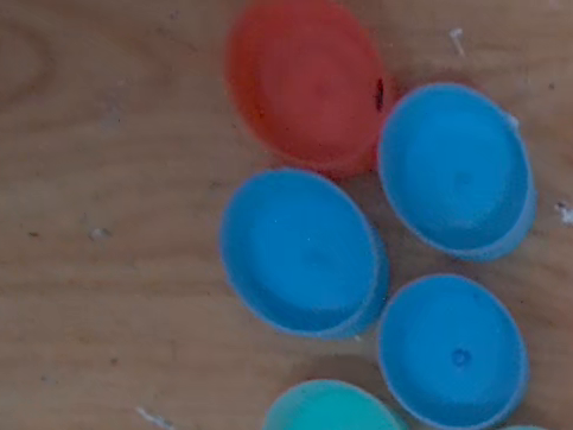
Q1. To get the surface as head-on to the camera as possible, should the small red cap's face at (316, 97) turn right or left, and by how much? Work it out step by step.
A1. Normal (right, down, forward): [-0.36, -0.16, -0.92]
Result: Turn it right by 19°.

